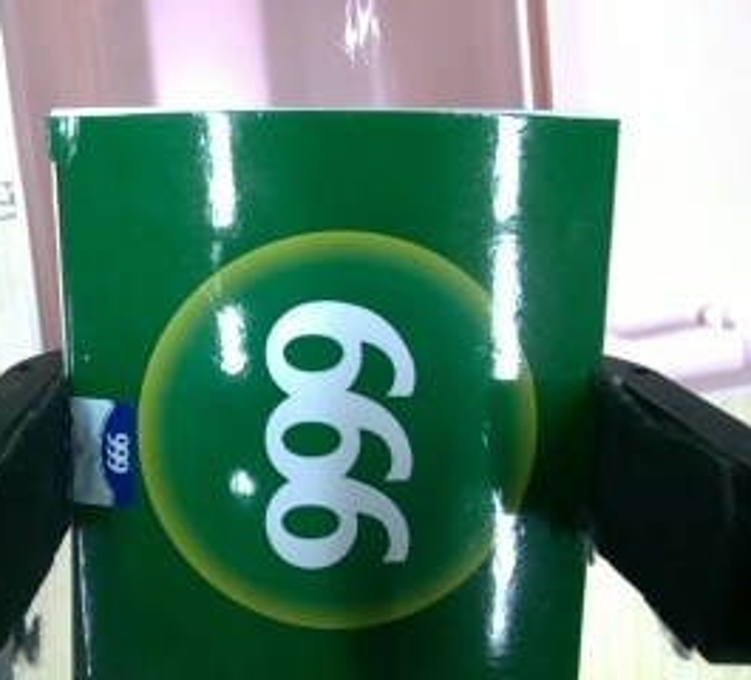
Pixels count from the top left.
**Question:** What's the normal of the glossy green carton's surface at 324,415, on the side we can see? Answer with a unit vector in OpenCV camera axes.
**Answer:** x=0.17, y=0.15, z=-0.97

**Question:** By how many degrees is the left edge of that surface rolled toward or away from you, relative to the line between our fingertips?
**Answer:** Away from me by 1°.

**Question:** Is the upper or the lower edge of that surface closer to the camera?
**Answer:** The upper edge.

